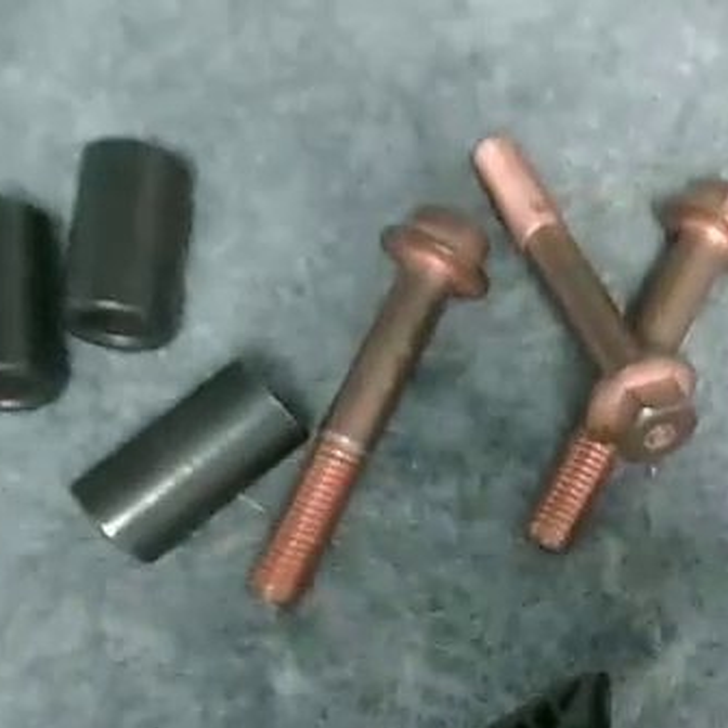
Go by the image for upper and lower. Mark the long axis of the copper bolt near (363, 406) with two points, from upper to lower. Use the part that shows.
(457, 213) and (266, 601)

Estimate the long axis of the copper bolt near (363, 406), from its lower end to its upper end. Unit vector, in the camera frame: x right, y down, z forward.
(0.43, -0.87, 0.25)

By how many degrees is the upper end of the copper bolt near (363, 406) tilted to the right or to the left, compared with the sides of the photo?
right by 26 deg

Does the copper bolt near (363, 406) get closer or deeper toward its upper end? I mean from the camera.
deeper

